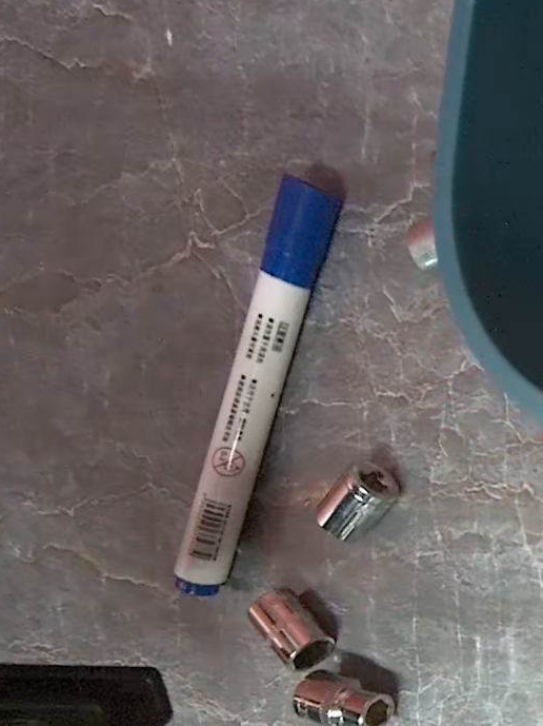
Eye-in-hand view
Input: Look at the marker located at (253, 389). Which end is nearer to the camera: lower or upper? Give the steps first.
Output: Ends: lower (194, 595); upper (312, 184)
Axis, upper to lower (right, down, forward): x=-0.29, y=0.94, z=0.20
Result: Upper.
